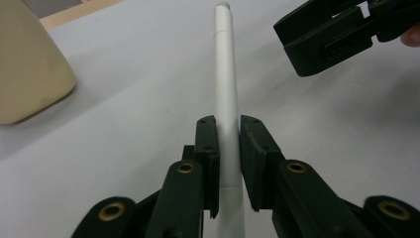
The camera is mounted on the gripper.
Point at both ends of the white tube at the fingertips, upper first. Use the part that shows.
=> <220, 3> and <234, 237>
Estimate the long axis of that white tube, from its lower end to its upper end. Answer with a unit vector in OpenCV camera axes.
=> x=-0.02, y=-0.92, z=0.39
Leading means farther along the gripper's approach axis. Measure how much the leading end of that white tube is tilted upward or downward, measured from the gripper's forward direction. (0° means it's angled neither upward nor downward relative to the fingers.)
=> 49° upward
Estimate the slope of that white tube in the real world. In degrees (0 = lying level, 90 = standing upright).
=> 14°
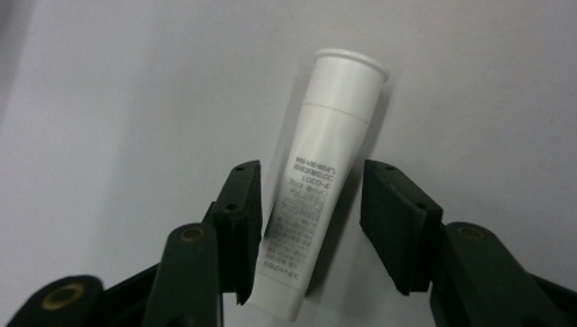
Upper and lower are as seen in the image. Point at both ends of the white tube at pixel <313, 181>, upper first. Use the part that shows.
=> <355, 52> and <268, 314>
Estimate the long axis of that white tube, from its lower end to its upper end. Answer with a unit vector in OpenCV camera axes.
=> x=0.31, y=-0.95, z=-0.06
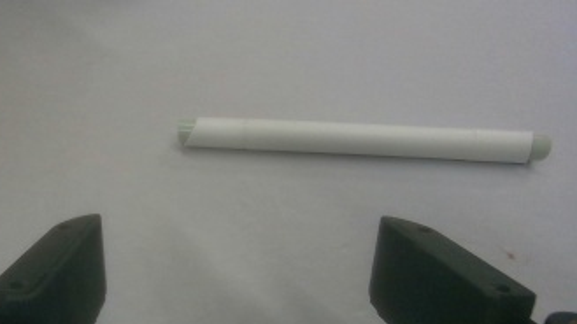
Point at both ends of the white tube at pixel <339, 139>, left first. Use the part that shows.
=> <179, 131> and <550, 150>
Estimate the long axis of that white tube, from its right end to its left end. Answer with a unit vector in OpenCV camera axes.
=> x=-0.99, y=-0.07, z=-0.10
